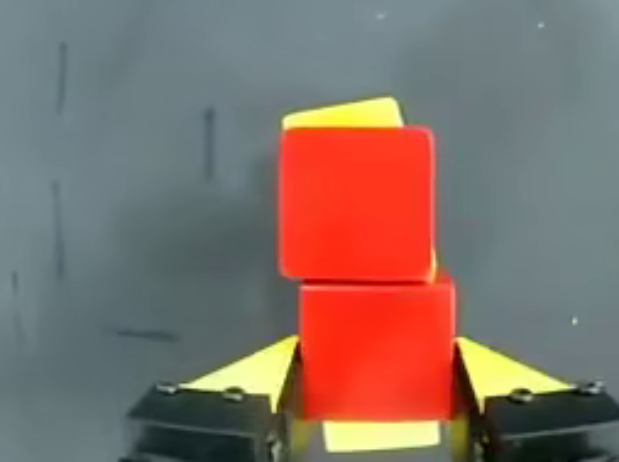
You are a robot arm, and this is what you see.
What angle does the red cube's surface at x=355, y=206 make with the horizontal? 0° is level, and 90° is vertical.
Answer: 2°.
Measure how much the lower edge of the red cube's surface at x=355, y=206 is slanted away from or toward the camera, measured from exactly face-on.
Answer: Away from the camera by 1°.
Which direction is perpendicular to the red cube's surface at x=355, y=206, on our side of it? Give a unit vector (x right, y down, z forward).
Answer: [-0.15, 0.06, -0.99]
